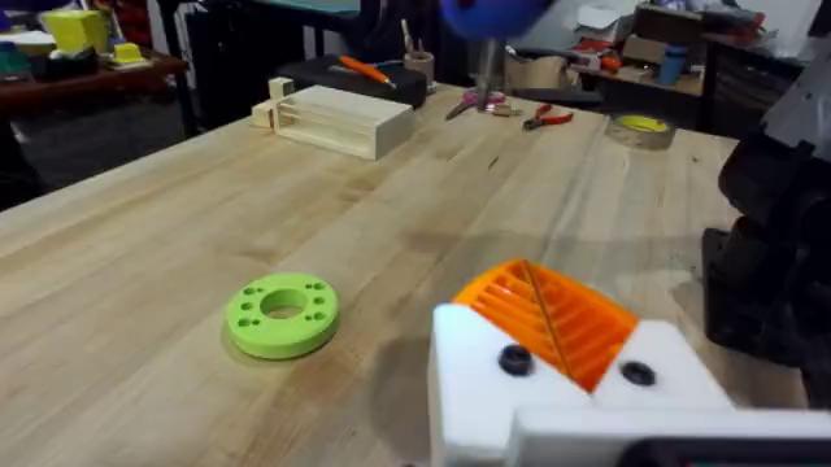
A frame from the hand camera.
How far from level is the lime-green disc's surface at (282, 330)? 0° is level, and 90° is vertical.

0 deg

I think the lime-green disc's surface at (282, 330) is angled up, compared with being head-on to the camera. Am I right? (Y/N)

Y

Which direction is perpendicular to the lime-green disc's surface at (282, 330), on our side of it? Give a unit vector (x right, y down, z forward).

x=0.06, y=-0.84, z=-0.54

